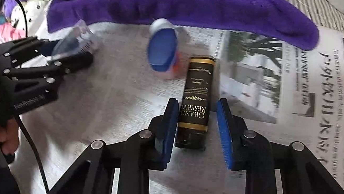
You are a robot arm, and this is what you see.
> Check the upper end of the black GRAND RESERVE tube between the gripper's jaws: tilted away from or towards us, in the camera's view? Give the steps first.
Ends: upper <202, 55>; lower <189, 149>
Axis, lower to upper (right, down, forward): x=0.20, y=-0.92, z=0.33
Result: away
